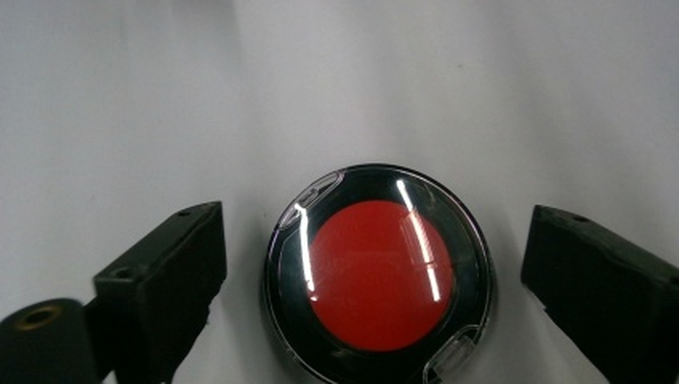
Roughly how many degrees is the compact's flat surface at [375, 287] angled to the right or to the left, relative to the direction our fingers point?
left by 2°
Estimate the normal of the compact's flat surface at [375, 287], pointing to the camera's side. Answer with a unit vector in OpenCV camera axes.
[-0.01, -0.25, -0.97]
